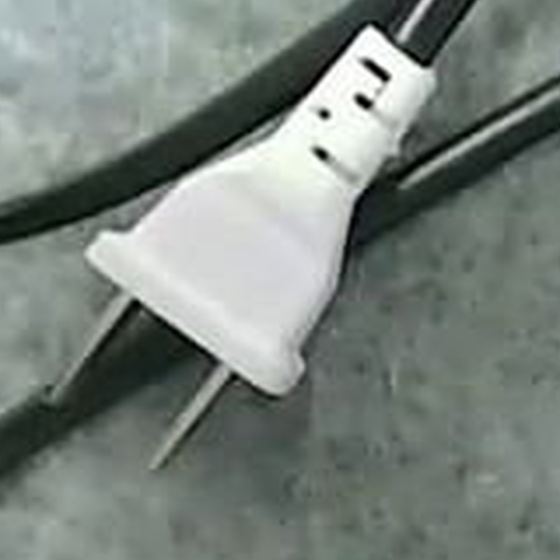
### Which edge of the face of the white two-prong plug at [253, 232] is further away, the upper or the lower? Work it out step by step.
Normal (right, down, forward): (-0.10, -0.23, -0.97)
Result: the upper edge

